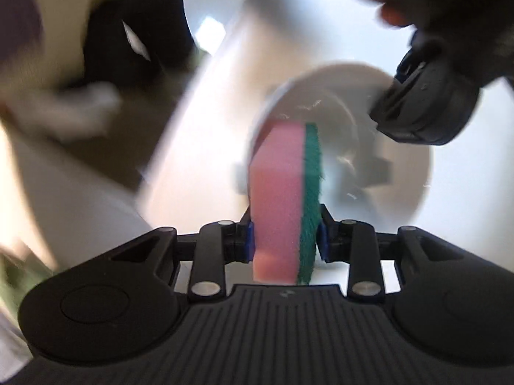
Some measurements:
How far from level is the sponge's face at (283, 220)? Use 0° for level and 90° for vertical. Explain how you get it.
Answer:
Normal (right, down, forward): [-0.19, 0.27, -0.94]
Up: [0.15, 0.27, -0.95]
Result: 20°
